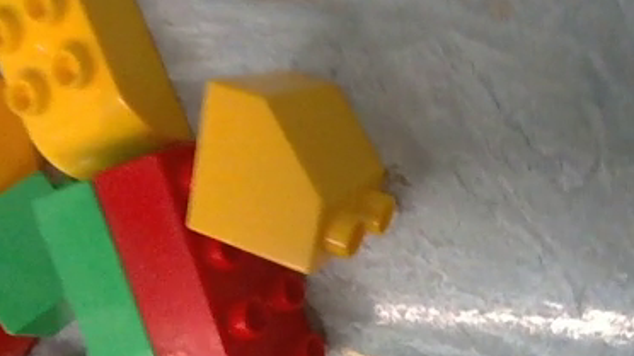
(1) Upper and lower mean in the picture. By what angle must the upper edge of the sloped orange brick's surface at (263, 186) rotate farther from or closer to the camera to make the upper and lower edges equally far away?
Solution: Turn it 14 degrees farther from the camera.
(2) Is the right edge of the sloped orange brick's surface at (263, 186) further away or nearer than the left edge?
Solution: Nearer.
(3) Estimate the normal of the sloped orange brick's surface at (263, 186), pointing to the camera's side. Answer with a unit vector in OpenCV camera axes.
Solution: [-0.44, 0.19, -0.88]
